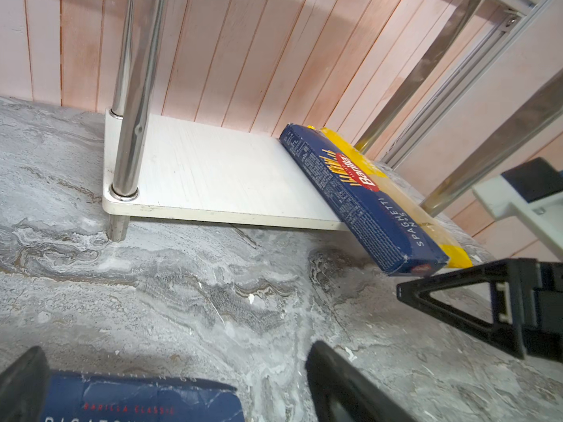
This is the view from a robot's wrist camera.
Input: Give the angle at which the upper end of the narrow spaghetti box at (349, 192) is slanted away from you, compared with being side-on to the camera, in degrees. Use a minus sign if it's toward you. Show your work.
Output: Ends: upper (288, 124); lower (425, 277)
Axis, lower to upper (right, down, forward): x=-0.42, y=-0.71, z=0.56
Result: 33
